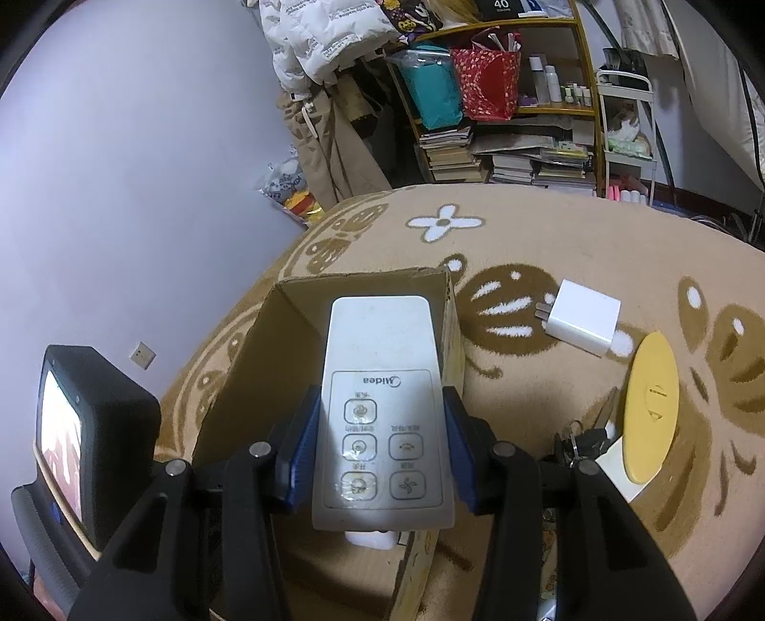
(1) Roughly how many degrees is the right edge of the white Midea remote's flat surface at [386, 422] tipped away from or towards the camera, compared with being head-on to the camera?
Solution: 0 degrees
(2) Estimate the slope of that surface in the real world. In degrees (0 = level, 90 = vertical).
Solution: 21 degrees
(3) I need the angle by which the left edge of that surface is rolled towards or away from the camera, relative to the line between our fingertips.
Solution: 1 degree away
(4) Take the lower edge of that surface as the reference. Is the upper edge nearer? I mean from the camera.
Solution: No
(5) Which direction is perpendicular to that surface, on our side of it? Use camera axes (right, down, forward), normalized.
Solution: (-0.01, -0.65, -0.76)
